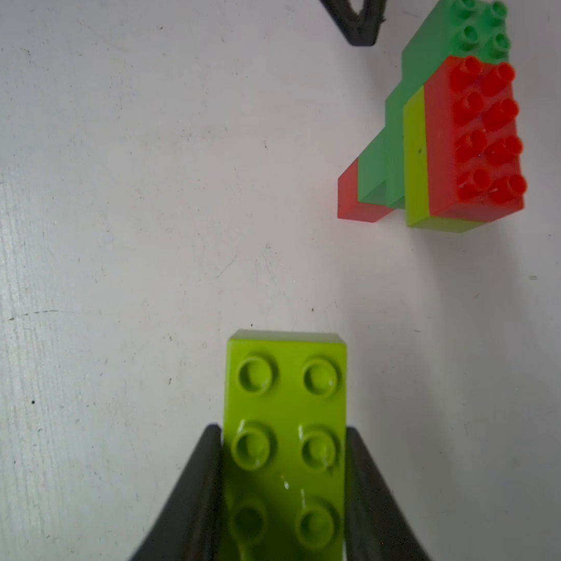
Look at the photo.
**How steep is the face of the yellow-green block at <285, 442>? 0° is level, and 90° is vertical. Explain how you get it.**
Normal (right, down, forward): x=0.06, y=-0.08, z=-1.00
Up: x=0.22, y=-0.12, z=-0.97
Result: 10 degrees

